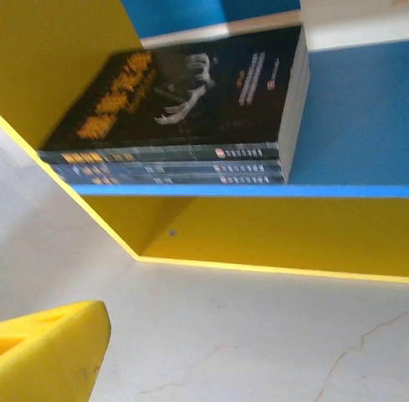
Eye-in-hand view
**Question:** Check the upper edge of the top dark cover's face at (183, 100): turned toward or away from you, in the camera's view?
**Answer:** Away.

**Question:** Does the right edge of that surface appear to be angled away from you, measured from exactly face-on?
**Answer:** No.

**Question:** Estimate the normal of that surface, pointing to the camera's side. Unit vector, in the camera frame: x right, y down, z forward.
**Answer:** x=-0.38, y=-0.57, z=-0.73

